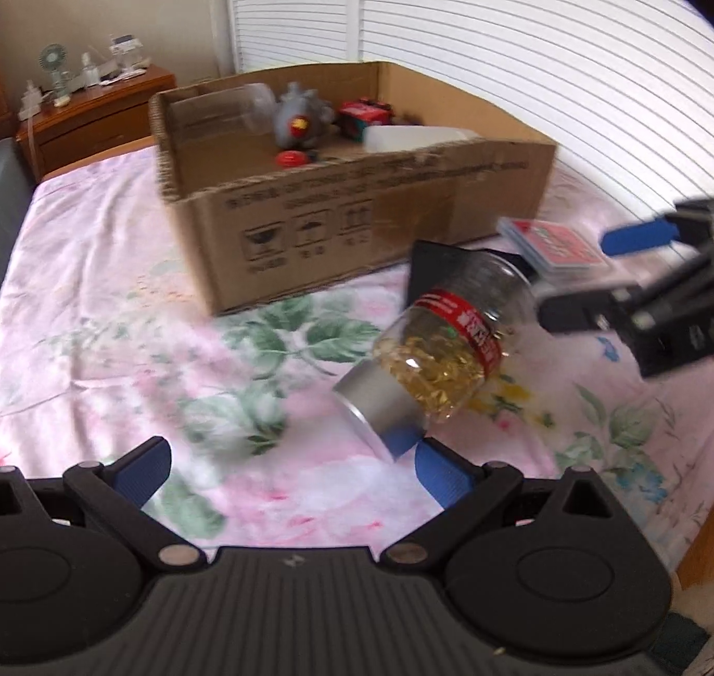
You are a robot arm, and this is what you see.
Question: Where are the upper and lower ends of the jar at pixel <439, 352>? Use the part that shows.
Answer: <513, 266> and <359, 435>

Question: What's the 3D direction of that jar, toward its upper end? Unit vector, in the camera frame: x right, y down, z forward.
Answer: (0.70, -0.66, 0.28)

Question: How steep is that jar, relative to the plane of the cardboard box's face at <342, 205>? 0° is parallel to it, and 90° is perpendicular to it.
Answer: 19 degrees.

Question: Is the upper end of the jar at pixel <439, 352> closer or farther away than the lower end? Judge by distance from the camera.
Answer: Farther away.

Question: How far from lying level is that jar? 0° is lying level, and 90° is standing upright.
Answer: 13 degrees.

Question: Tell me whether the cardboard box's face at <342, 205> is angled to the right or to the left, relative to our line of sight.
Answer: Right.

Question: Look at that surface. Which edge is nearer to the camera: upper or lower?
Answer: Upper.

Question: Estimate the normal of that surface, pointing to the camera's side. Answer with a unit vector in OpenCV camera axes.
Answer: (0.44, 0.73, -0.53)

